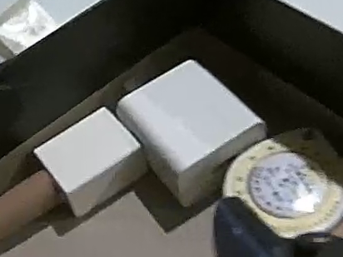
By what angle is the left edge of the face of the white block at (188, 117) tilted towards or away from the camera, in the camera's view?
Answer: away by 8 degrees
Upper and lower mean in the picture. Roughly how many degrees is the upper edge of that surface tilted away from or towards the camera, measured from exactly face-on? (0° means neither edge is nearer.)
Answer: away by 42 degrees
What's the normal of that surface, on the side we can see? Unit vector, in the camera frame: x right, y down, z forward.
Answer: x=-0.13, y=-0.65, z=-0.75
